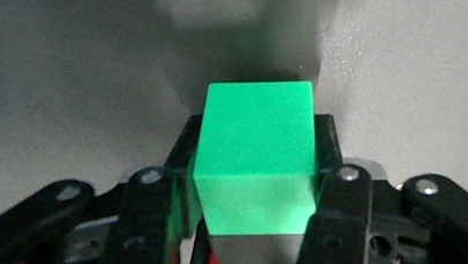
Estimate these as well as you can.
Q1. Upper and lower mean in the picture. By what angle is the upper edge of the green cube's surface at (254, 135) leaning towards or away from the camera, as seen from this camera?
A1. 37° away.

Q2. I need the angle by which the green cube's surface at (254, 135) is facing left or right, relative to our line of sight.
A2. 5° left.

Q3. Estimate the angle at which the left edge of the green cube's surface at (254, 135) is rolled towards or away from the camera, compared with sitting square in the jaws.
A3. 0°.

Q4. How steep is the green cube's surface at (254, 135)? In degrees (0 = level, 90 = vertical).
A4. 89°.

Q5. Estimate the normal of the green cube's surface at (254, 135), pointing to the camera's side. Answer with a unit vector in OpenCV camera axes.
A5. x=-0.10, y=-0.61, z=-0.79

